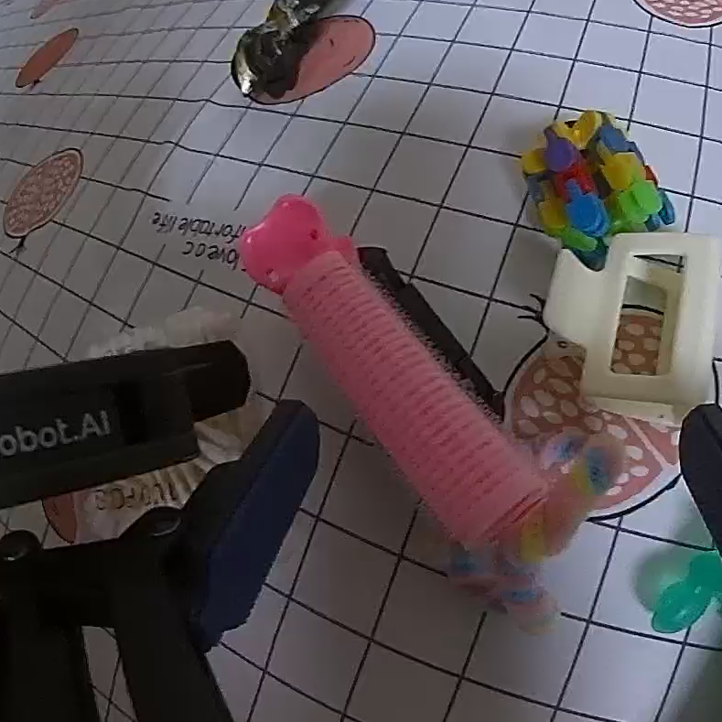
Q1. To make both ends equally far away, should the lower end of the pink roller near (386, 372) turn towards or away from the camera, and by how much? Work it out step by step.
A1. Ends: lower (515, 529); upper (267, 206)
Axis, upper to lower (right, down, forward): (0.50, 0.68, -0.54)
Result: Turn it away from the camera by 35 deg

